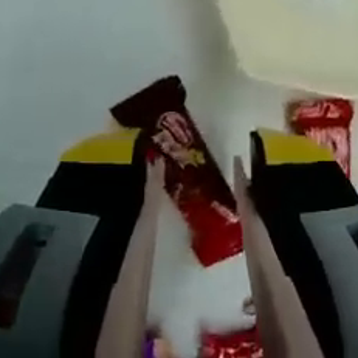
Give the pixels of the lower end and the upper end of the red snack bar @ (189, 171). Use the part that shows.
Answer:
(230, 256) and (151, 83)
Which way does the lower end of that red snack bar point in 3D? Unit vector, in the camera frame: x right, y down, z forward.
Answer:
[0.38, 0.92, 0.10]
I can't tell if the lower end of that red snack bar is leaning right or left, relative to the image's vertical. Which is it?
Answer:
Right
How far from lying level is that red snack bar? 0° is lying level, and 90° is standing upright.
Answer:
0°
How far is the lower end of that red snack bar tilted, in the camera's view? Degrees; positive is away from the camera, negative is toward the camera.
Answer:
6
